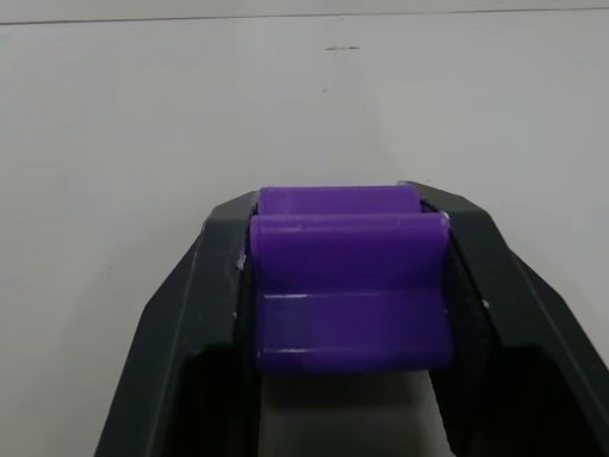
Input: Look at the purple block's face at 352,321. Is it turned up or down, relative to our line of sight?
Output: Up.
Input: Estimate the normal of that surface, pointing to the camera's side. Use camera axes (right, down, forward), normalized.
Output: [0.00, -0.46, -0.89]
